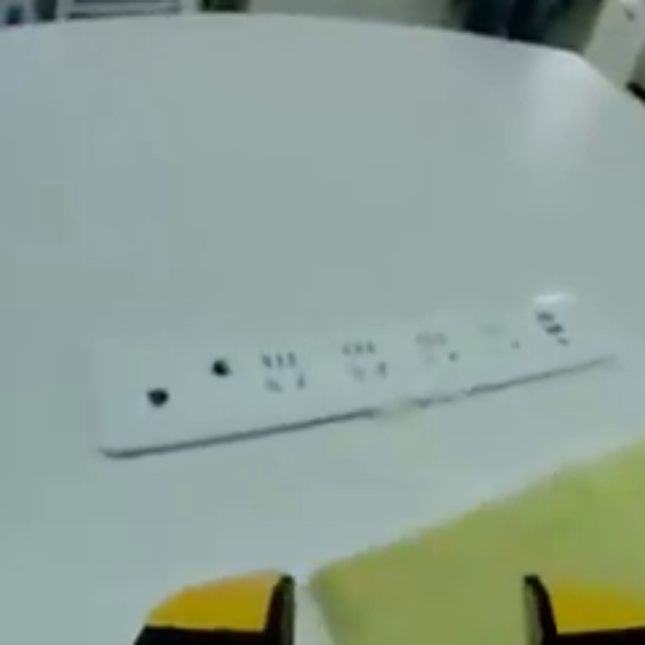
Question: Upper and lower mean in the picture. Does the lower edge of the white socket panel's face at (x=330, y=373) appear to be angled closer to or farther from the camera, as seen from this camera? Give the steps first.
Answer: Normal (right, down, forward): x=0.14, y=-0.69, z=-0.71
Result: Closer.

